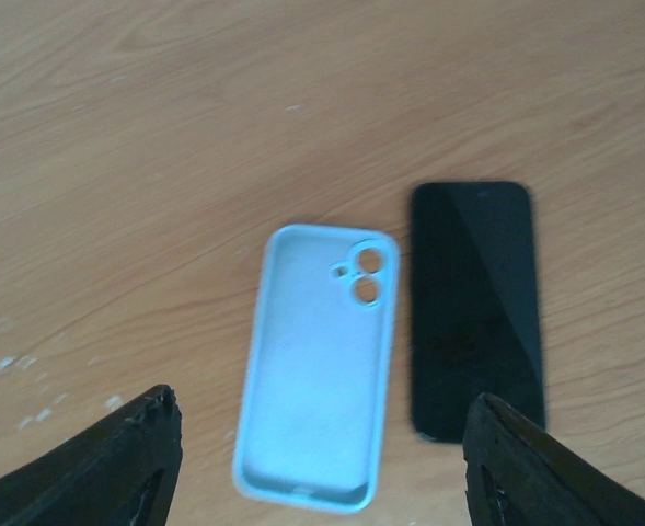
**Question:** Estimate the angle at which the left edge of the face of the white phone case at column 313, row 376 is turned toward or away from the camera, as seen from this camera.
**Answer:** away by 7°

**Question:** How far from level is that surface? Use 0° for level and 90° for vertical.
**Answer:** 0°

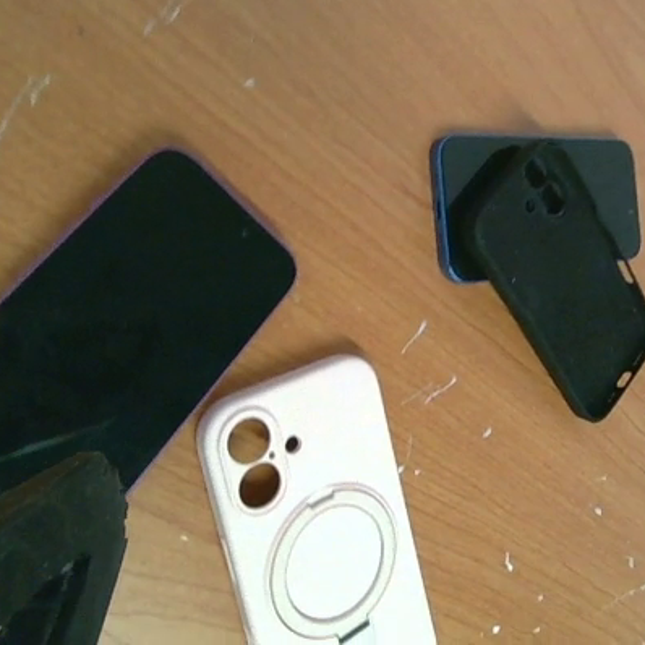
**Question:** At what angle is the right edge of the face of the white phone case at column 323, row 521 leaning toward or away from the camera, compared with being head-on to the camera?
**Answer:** away by 31°

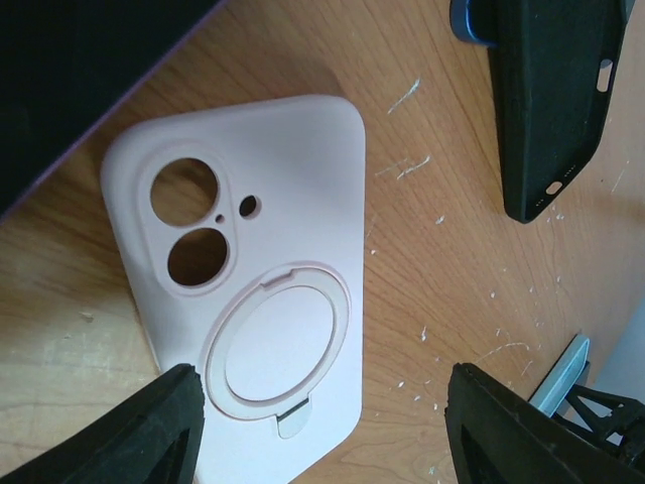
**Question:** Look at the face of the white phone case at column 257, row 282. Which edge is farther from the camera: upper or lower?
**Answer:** lower

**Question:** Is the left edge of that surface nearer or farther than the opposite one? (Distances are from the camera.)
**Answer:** nearer

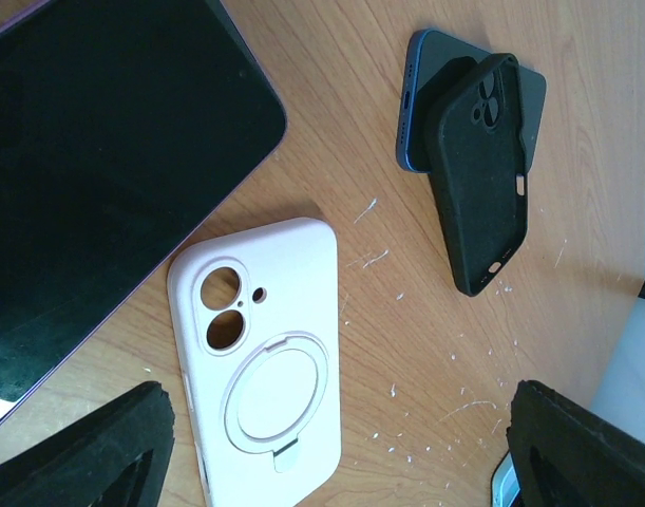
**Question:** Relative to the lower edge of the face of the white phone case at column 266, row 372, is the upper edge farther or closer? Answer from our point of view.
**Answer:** closer

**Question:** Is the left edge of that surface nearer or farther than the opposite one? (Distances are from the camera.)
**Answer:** nearer

